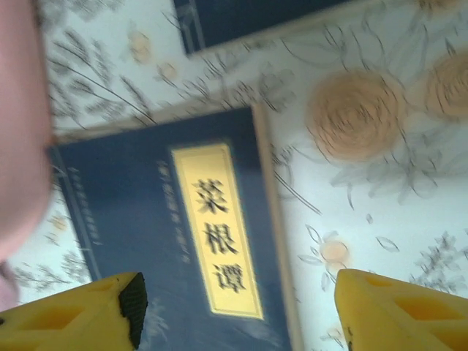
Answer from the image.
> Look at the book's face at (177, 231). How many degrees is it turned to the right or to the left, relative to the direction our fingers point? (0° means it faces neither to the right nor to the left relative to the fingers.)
left by 20 deg
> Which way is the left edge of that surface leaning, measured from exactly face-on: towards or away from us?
away
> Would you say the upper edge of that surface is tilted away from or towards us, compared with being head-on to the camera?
towards
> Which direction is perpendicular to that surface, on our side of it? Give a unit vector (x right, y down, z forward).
x=-0.33, y=0.28, z=-0.90
